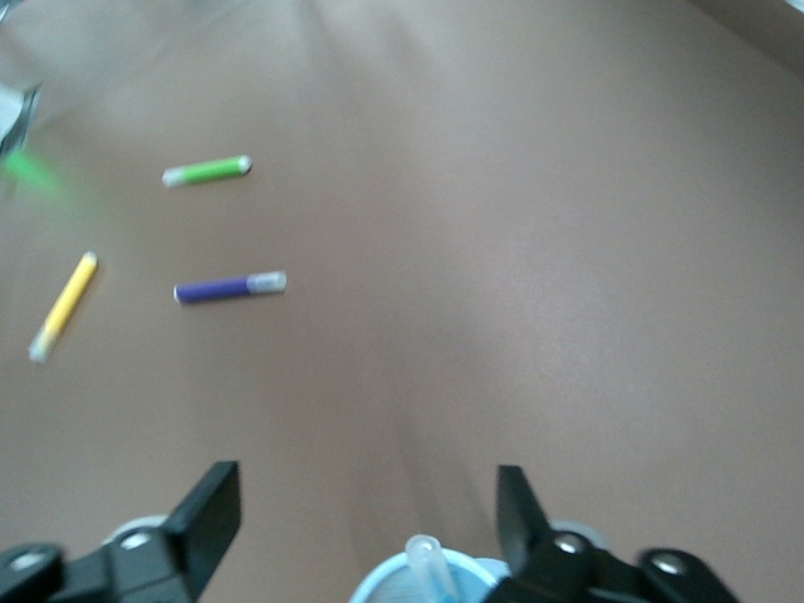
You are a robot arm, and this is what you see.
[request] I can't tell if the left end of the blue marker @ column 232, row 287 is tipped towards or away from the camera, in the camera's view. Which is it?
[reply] away
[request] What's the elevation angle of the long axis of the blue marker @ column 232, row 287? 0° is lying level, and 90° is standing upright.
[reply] 1°
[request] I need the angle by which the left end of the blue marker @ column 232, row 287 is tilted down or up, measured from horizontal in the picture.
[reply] 7° down
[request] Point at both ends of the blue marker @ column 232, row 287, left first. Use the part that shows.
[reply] column 173, row 295 and column 286, row 280
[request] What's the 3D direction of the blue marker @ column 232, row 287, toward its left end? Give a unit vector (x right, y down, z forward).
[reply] x=-0.92, y=0.09, z=0.37
